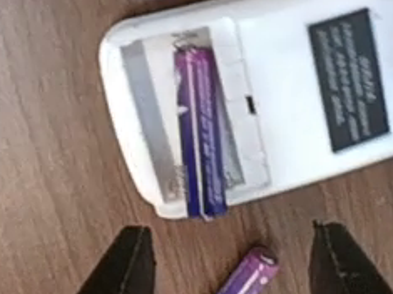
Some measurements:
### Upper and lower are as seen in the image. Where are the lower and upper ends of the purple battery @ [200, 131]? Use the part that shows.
[208, 218] and [193, 45]

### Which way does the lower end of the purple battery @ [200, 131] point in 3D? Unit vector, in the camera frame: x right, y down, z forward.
[0.08, 0.99, 0.13]

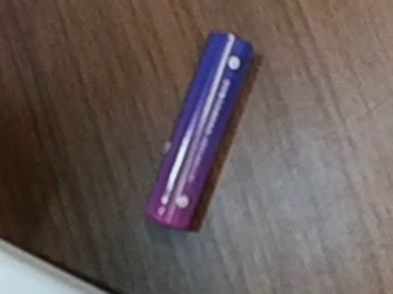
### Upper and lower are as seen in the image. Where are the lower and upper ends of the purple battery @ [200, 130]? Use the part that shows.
[167, 226] and [233, 34]

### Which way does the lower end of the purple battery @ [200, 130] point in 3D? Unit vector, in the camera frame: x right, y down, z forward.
[-0.33, 0.94, -0.03]

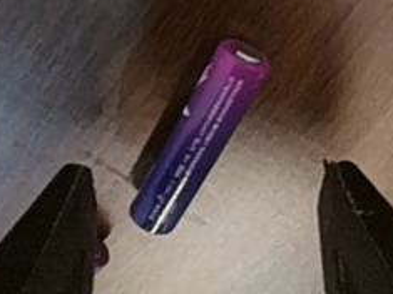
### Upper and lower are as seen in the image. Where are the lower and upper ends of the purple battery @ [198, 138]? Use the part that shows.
[145, 229] and [248, 46]

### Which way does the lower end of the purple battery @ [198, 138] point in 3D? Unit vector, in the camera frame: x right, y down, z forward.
[-0.42, 0.76, 0.50]

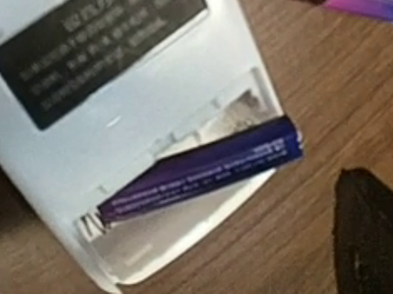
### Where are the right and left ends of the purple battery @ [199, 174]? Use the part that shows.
[297, 130] and [97, 212]

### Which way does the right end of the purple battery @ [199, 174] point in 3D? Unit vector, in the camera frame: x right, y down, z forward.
[0.92, -0.38, 0.13]

